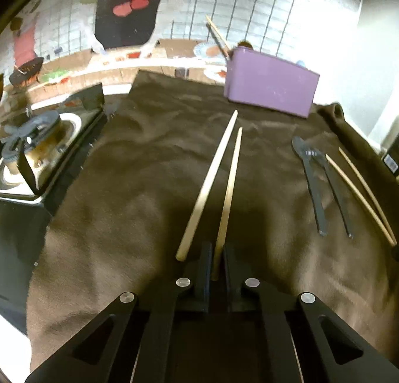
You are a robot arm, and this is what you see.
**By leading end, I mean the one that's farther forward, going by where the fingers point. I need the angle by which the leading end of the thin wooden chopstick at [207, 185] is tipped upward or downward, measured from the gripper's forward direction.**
36 degrees up

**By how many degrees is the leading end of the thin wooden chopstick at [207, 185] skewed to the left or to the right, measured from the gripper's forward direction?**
17 degrees right

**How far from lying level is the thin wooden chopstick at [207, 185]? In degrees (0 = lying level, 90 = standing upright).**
1 degree

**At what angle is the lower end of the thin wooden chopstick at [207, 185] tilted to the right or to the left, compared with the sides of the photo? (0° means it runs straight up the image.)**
21 degrees left

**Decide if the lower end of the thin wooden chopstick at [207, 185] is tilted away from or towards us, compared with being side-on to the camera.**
towards

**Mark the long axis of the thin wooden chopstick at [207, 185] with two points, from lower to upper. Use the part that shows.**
[179, 260] and [237, 110]

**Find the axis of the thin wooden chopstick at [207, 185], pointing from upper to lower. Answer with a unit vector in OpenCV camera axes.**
(-0.30, 0.73, -0.61)

